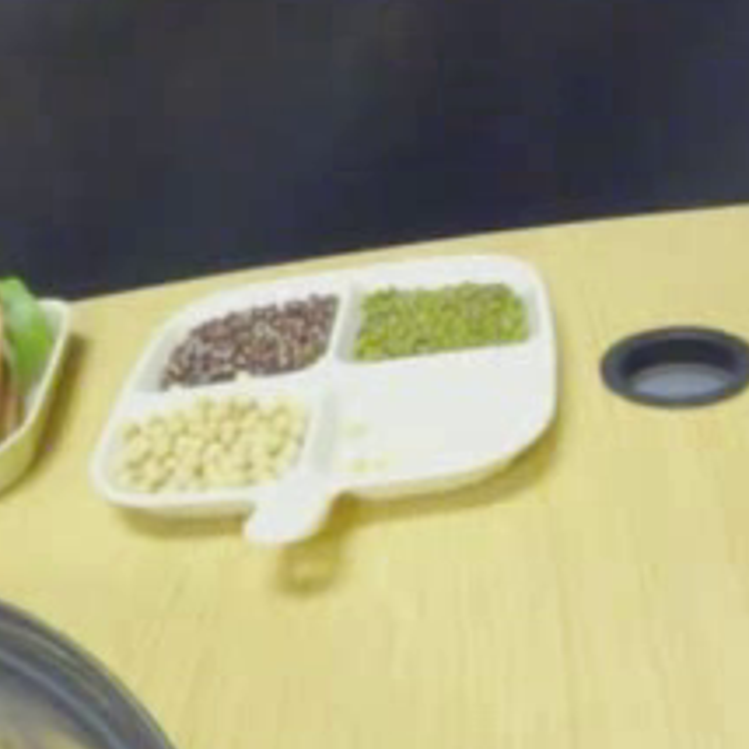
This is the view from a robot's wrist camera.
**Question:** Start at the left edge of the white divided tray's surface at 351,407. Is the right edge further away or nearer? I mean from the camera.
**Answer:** Nearer

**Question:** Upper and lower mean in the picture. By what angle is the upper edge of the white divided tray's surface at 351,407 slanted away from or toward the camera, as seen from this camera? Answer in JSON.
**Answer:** {"direction": "away", "degrees": 58}

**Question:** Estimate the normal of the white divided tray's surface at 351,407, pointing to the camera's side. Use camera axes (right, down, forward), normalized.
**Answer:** [-0.23, -0.84, -0.49]

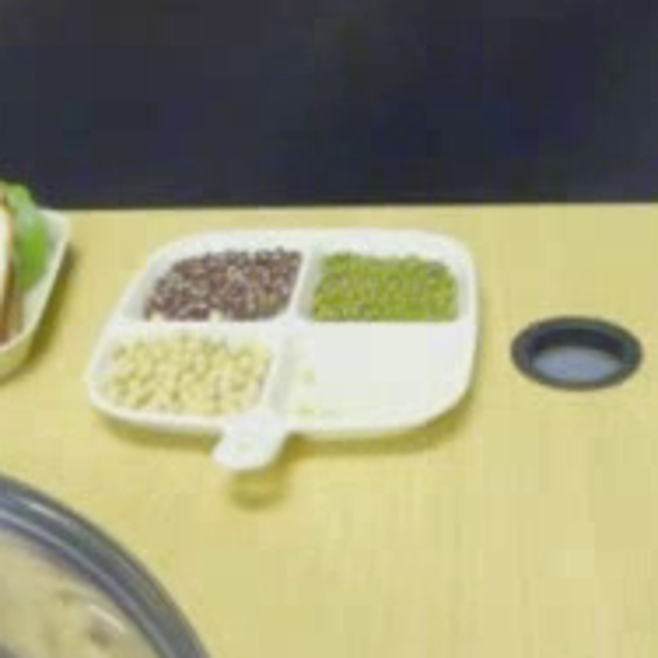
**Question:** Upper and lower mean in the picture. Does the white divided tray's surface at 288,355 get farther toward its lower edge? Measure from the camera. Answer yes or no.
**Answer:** No

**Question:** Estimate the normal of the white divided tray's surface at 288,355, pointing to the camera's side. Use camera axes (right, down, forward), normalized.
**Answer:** [-0.10, -0.83, -0.56]

